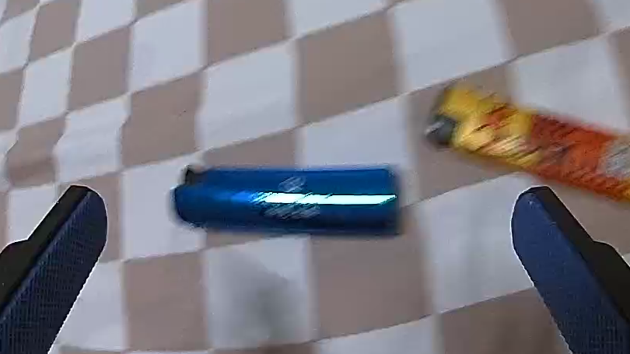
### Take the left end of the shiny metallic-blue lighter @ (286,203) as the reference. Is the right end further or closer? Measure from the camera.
Closer.

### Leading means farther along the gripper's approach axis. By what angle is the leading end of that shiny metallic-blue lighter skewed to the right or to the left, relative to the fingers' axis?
Left by 75°.

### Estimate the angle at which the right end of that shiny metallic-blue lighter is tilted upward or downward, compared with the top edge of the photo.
Down by 1°.

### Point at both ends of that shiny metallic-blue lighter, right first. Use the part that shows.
(402,202) and (170,198)

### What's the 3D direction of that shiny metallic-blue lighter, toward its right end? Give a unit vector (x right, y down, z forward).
(0.96, -0.01, -0.29)

